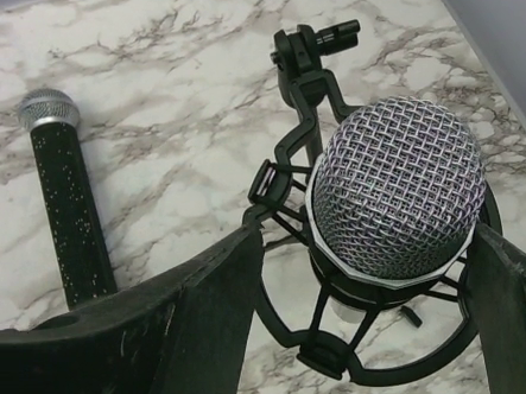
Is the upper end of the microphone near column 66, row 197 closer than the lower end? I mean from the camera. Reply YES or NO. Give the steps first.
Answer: Ends: upper column 38, row 89; lower column 94, row 301
Axis, lower to upper (right, down, forward): (-0.35, -0.87, 0.35)
Result: NO
